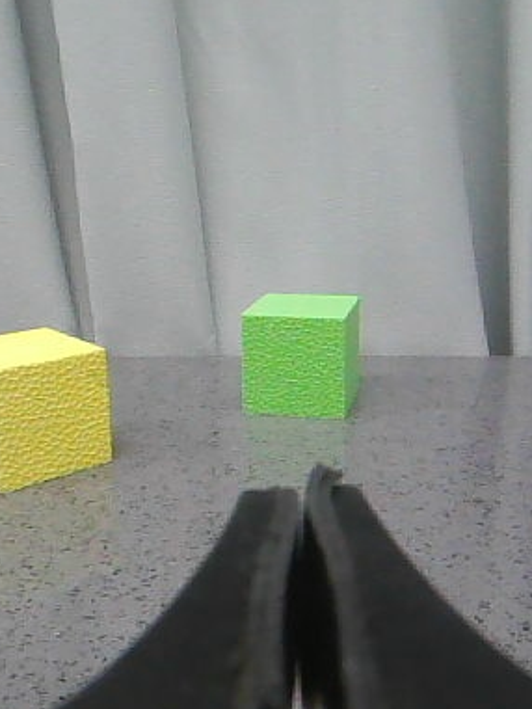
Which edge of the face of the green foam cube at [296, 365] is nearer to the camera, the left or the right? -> the right edge
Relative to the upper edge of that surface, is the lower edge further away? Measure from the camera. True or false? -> true
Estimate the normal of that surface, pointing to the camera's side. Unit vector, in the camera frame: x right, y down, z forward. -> (-0.21, 0.29, -0.93)
